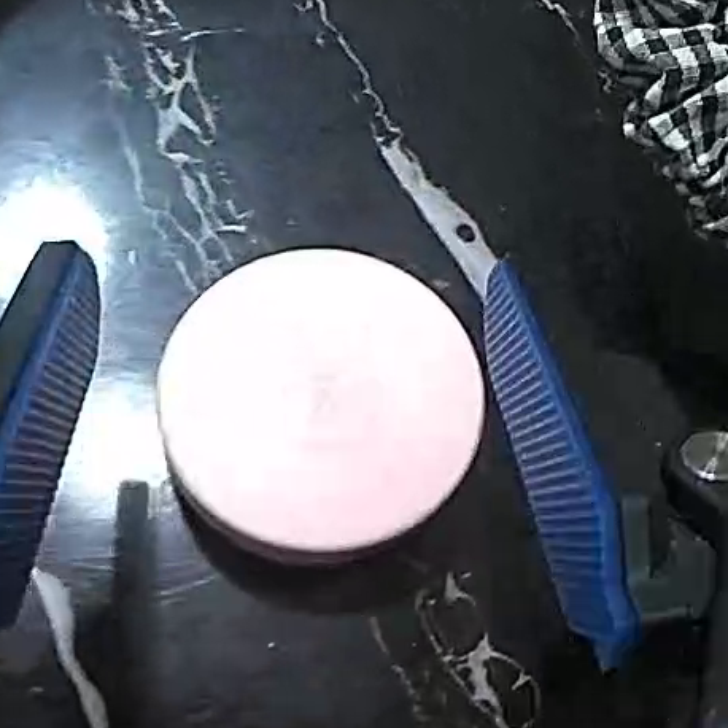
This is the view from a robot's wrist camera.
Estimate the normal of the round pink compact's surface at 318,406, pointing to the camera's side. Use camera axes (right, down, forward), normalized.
(0.11, -0.31, -0.94)

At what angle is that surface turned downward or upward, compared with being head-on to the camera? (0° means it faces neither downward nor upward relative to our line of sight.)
up by 16°

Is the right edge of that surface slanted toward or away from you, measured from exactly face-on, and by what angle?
away by 4°

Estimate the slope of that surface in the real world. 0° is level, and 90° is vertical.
4°

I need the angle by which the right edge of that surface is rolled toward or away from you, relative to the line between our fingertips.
away by 1°

